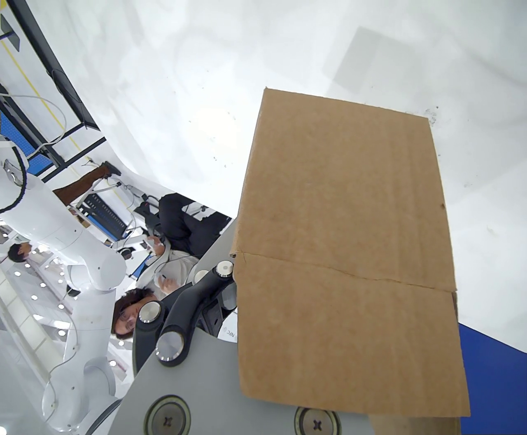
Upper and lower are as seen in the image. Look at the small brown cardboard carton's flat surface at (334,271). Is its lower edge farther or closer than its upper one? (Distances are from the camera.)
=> Closer.
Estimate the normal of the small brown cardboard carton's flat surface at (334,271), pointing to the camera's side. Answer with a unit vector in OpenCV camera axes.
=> [0.05, -0.40, -0.91]
